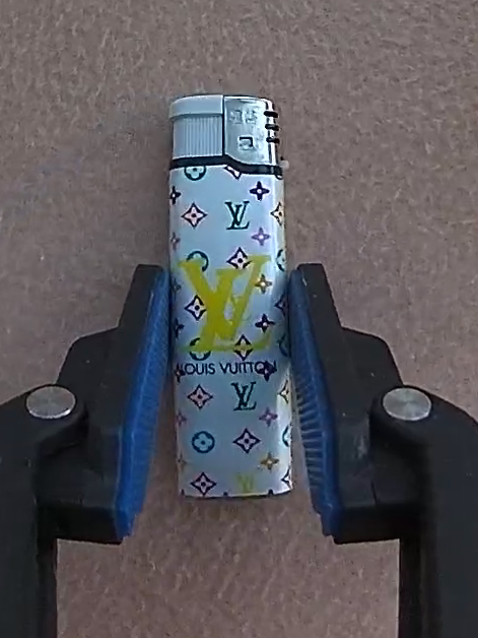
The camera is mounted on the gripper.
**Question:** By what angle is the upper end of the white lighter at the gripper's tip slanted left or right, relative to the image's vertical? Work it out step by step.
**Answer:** Ends: upper x=226, y=94; lower x=241, y=498
Result: left by 2°

